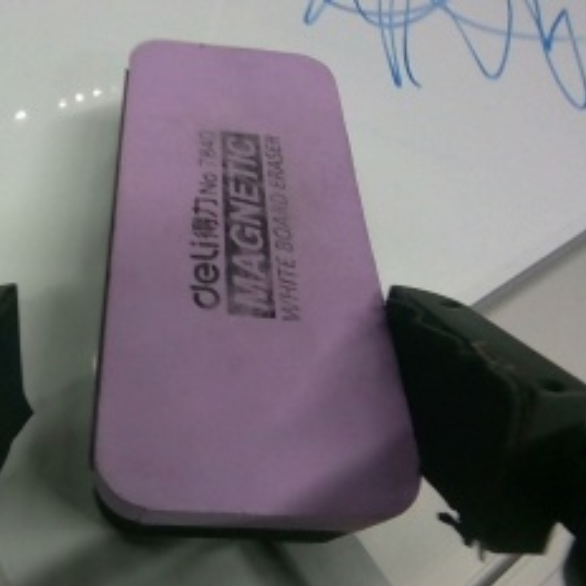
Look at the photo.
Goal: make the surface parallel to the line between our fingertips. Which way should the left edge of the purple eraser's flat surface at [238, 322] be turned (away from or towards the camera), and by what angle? Turn it away from the camera by 6 deg
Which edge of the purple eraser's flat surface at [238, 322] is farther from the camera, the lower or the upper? The upper edge
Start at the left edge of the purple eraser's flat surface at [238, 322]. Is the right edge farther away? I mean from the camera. Yes
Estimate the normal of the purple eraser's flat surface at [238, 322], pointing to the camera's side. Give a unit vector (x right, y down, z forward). [0.32, -0.48, -0.82]
